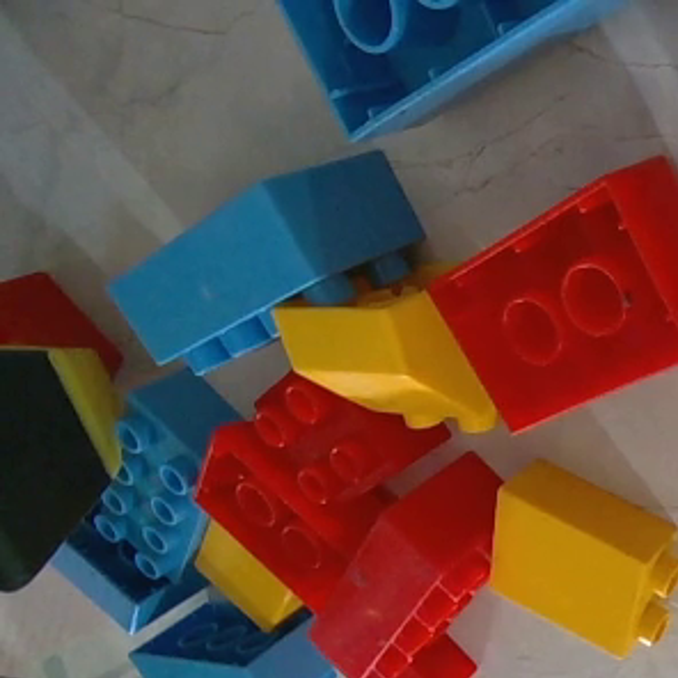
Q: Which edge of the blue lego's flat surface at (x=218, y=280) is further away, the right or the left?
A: the left edge
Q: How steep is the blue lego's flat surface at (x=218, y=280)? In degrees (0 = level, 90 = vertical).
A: 1°
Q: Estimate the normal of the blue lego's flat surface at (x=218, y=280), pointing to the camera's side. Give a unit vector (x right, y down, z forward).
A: (-0.70, 0.34, -0.62)
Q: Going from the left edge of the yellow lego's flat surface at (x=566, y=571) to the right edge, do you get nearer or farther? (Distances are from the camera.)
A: nearer
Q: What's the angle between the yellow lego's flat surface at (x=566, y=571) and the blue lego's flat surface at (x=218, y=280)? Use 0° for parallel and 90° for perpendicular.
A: 1°
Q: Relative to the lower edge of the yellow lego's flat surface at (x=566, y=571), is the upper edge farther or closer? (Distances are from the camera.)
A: closer
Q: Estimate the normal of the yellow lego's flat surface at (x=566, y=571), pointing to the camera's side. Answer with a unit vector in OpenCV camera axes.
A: (-0.69, 0.35, -0.64)
